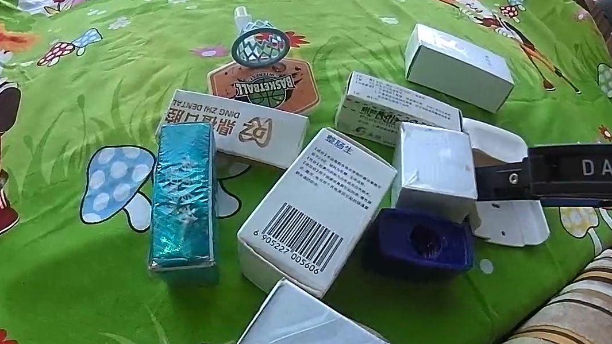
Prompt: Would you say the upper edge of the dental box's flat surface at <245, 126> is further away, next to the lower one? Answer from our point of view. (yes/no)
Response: Yes.

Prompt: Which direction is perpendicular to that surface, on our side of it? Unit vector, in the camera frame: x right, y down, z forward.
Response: (0.00, -0.32, -0.95)

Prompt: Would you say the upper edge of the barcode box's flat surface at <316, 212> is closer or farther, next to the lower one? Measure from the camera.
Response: Farther.

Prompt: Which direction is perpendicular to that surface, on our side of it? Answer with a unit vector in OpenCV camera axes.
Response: (0.16, -0.56, -0.82)

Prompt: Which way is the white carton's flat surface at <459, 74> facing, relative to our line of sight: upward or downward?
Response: Down.

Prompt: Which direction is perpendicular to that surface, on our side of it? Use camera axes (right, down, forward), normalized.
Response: (-0.18, 0.73, -0.66)

